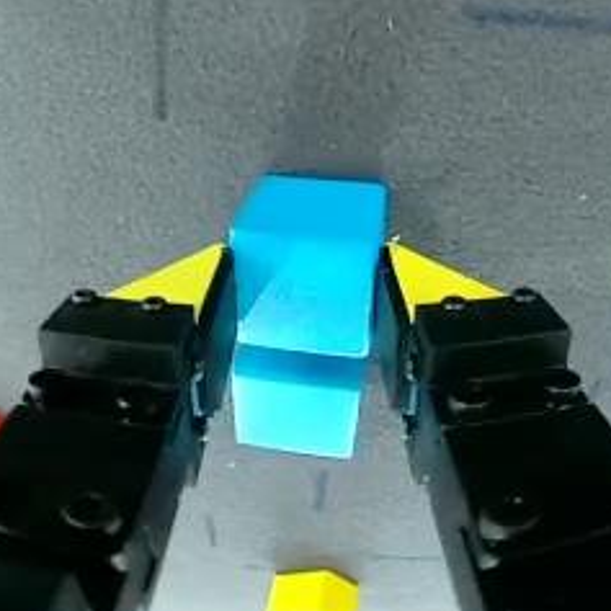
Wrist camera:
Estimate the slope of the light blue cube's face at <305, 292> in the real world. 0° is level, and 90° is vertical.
1 degree.
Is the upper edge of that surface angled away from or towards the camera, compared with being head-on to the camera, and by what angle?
Towards by 36 degrees.
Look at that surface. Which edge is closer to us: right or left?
Right.
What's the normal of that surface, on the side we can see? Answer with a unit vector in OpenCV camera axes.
(-0.15, 0.60, -0.79)
